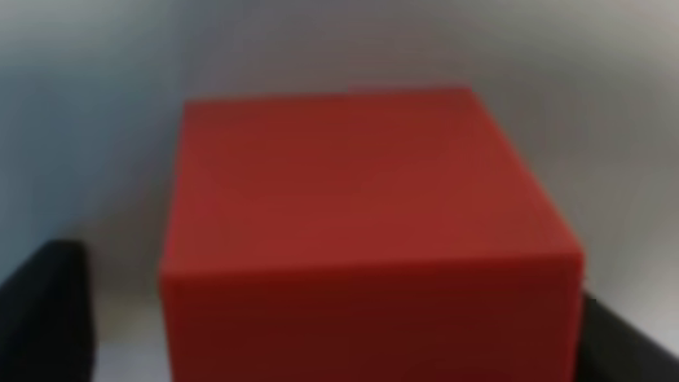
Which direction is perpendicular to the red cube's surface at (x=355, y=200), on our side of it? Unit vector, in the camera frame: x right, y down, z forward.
x=0.03, y=-0.80, z=-0.59
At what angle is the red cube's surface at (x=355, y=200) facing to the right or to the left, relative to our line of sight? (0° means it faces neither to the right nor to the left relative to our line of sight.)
4° right.
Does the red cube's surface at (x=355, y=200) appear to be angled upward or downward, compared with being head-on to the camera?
Up.
